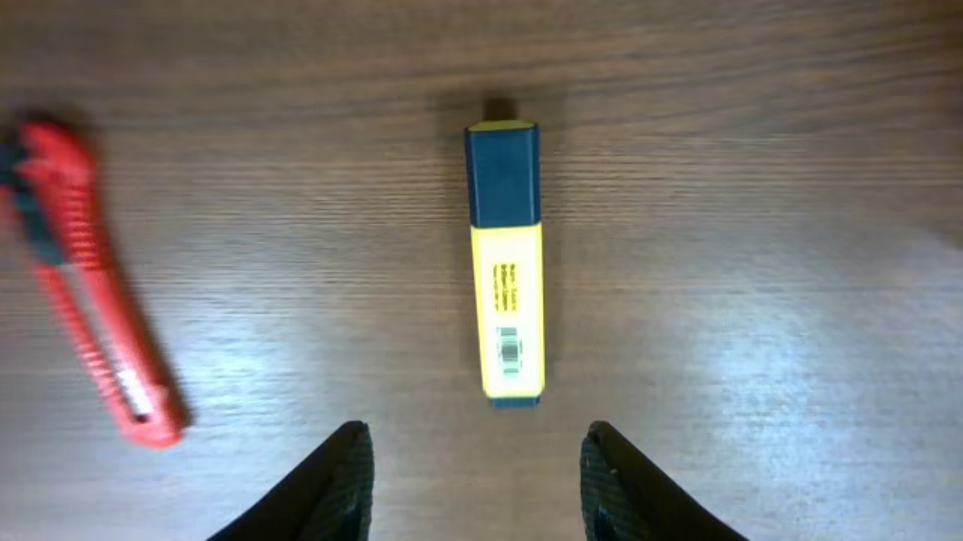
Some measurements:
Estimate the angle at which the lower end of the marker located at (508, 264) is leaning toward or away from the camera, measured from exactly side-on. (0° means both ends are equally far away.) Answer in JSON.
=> {"direction": "away", "degrees": 25}
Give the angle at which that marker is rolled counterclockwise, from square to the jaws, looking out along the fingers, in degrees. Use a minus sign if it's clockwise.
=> 4
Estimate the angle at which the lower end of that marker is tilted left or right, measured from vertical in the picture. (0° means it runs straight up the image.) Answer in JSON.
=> {"direction": "right", "degrees": 2}
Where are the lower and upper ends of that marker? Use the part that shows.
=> (513, 406) and (502, 120)
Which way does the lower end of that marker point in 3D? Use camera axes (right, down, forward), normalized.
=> (0.06, 0.92, 0.40)
